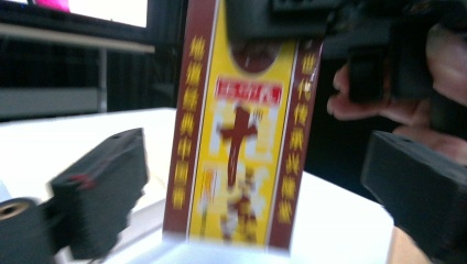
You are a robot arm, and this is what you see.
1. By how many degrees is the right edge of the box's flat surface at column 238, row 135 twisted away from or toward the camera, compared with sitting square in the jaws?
toward by 3 deg
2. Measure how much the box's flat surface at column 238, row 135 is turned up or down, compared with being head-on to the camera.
down by 5 deg
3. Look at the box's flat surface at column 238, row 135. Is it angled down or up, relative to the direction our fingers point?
up
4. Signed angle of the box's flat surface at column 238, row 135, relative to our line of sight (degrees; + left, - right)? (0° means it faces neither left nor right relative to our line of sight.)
2
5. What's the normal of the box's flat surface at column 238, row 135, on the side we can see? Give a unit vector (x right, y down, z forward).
x=-0.05, y=0.06, z=-1.00
